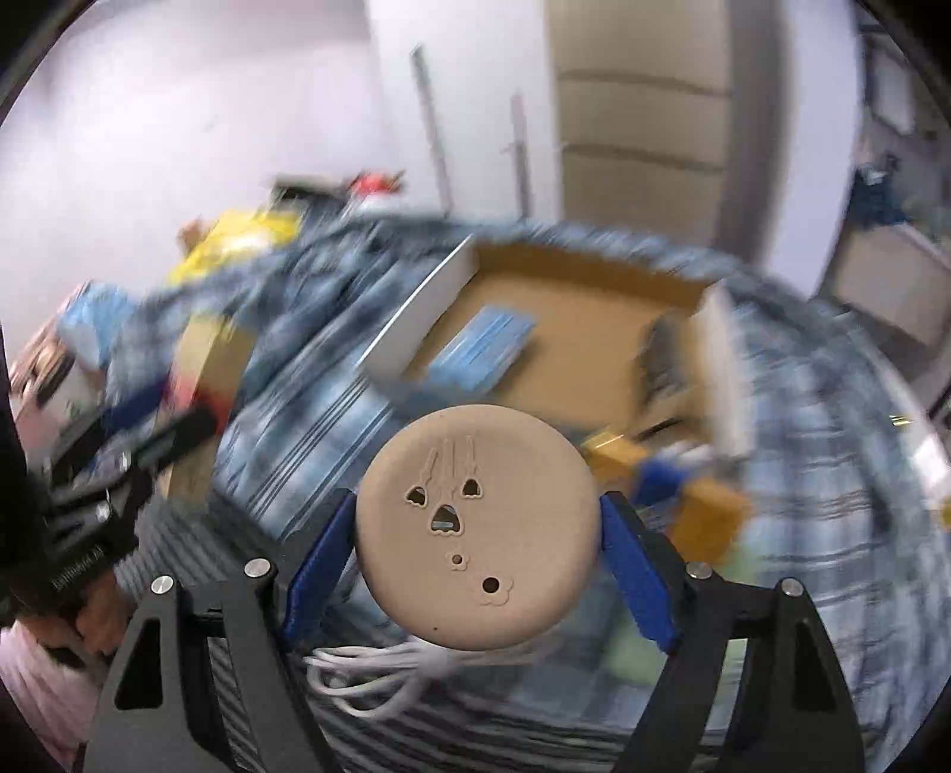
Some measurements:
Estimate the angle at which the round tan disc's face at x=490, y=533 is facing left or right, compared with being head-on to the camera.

1° left

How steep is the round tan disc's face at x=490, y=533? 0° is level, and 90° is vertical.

14°

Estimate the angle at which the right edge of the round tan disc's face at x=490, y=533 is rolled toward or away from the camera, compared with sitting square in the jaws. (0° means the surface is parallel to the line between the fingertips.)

3° toward the camera

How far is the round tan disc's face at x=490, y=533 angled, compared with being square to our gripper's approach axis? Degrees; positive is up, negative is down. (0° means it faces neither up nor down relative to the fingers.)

42

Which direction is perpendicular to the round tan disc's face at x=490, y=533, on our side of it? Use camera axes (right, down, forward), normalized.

(-0.05, -0.48, -0.87)

